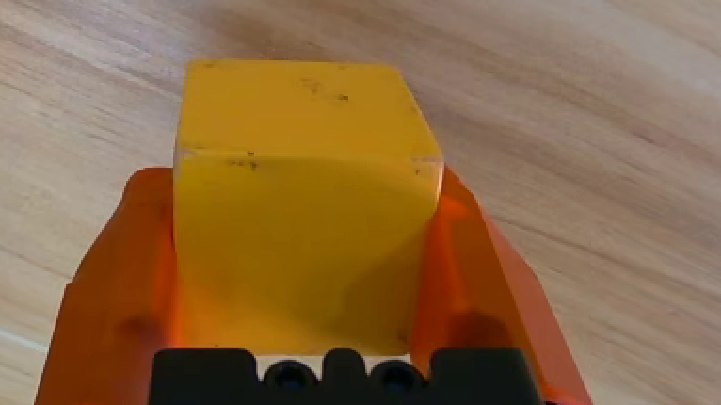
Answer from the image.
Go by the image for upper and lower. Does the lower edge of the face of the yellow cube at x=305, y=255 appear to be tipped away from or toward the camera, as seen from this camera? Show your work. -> Normal (right, down, forward): [0.14, 0.53, -0.84]
Result: away from the camera
